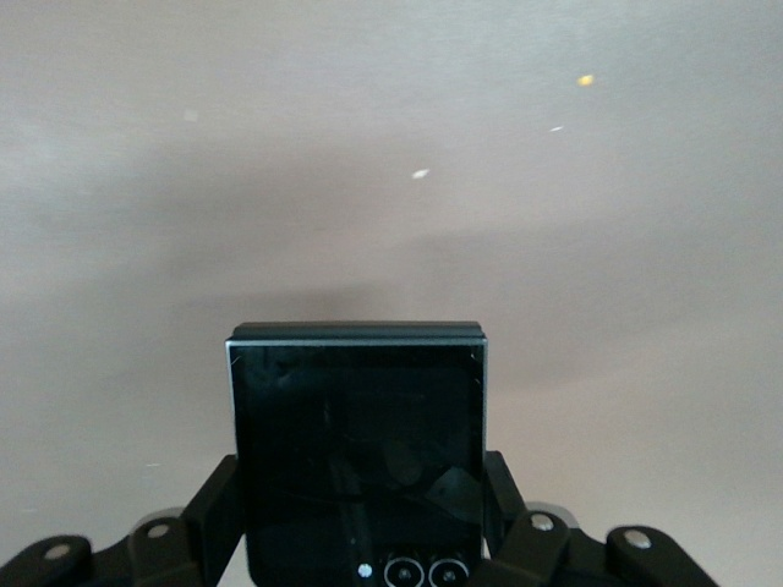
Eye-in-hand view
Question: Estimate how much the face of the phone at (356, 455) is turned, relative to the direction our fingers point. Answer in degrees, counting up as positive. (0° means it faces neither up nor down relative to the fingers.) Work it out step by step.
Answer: Normal (right, down, forward): x=-0.04, y=0.18, z=-0.98
Fingers: x=0.00, y=-0.11, z=0.99
Result: -4

